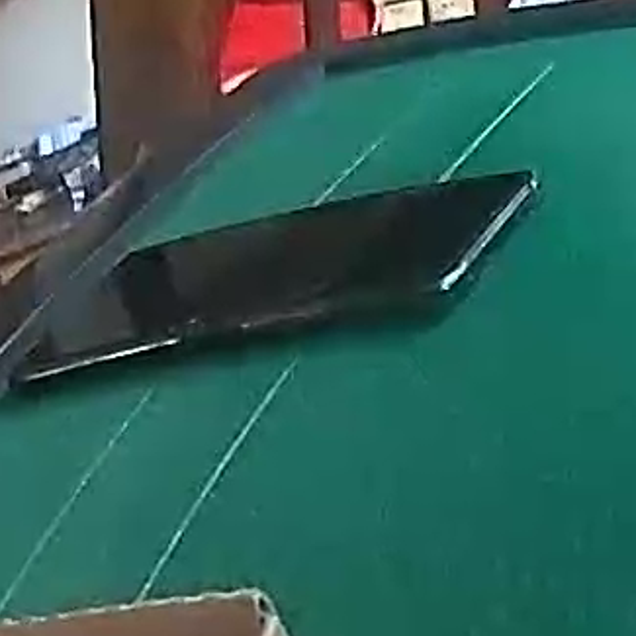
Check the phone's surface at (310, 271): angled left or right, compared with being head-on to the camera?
Left
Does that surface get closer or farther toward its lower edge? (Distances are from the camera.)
Closer
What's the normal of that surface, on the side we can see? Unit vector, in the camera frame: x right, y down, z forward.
(-0.33, -0.86, -0.40)
